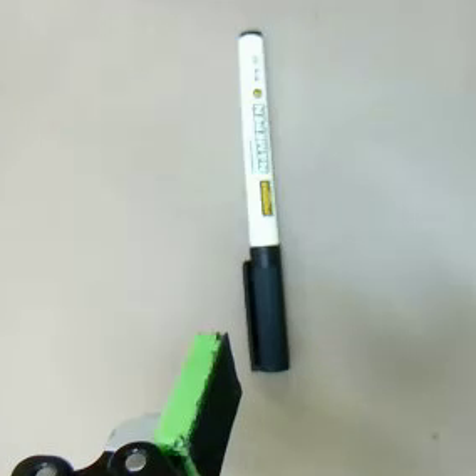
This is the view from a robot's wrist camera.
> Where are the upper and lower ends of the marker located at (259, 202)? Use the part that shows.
(254, 32) and (271, 372)
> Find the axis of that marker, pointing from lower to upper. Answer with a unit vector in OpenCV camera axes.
[-0.05, -1.00, 0.08]
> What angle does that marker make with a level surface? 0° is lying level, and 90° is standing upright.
4°
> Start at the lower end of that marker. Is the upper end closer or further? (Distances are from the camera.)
further
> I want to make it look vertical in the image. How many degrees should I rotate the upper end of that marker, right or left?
turn it right by 3°
